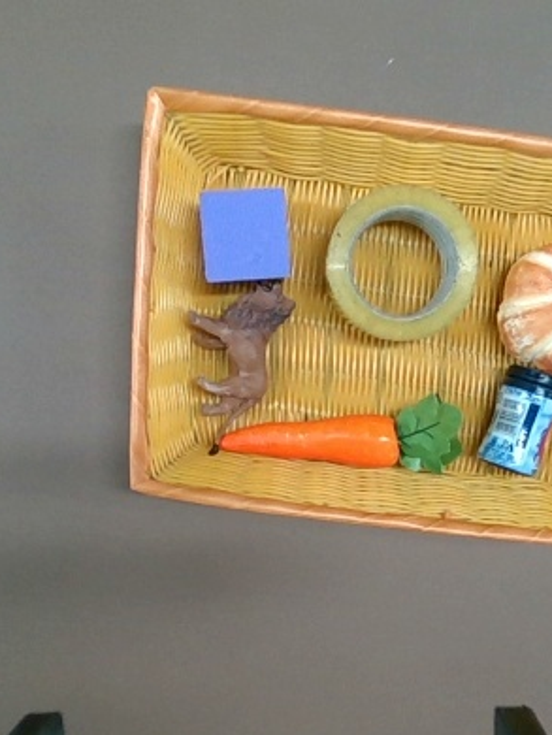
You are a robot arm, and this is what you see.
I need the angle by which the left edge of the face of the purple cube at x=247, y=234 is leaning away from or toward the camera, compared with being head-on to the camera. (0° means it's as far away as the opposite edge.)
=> 2 degrees away
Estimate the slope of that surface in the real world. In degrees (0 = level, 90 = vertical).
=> 2 degrees
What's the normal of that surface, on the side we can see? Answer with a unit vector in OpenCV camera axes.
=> x=0.00, y=0.02, z=-1.00
